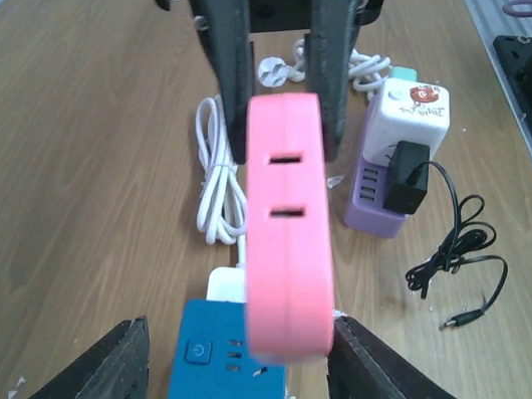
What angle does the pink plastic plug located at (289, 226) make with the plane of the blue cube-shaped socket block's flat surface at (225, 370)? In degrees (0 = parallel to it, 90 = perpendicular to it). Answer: 12 deg
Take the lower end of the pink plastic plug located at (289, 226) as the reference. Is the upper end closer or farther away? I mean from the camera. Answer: farther away
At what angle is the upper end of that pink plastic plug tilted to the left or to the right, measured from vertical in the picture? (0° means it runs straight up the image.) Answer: left by 1 deg
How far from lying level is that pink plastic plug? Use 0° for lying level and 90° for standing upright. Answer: 11 deg
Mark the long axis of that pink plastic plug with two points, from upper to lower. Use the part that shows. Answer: (286, 93) and (291, 363)
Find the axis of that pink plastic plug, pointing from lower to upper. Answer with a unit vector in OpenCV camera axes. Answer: [0.00, -0.91, 0.42]
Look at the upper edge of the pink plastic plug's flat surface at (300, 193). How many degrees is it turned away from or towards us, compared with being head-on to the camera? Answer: away by 27 deg
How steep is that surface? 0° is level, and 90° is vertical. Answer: 14 deg
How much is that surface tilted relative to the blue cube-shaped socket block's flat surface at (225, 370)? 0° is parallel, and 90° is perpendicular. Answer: 11 deg
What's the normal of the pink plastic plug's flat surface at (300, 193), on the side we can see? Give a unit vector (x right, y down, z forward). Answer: [-0.09, -0.44, -0.89]
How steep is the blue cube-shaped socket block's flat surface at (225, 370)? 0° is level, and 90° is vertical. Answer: 5 deg
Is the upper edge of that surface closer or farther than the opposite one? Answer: farther
